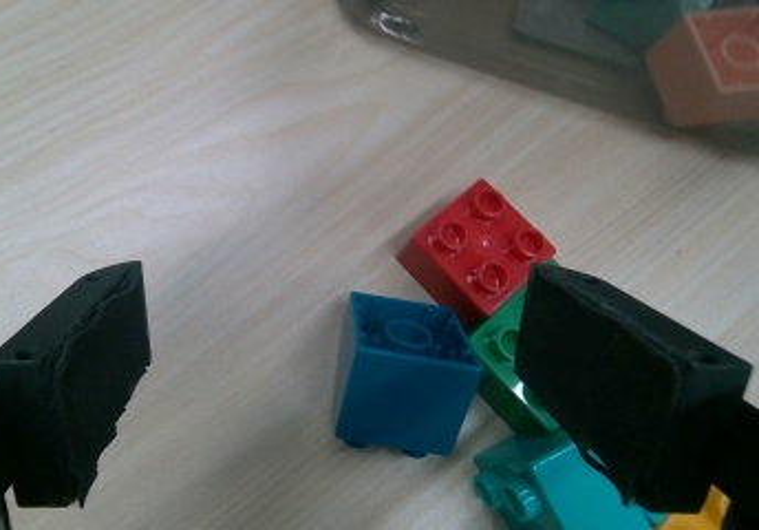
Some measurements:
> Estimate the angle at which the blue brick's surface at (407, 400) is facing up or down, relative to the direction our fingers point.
Down by 4 degrees
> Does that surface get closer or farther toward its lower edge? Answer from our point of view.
Farther
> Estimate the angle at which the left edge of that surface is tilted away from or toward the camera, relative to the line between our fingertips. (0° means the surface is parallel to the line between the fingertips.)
Away from the camera by 4 degrees
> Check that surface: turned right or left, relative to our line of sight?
Right
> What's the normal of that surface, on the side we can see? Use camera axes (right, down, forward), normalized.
[0.10, 0.36, -0.93]
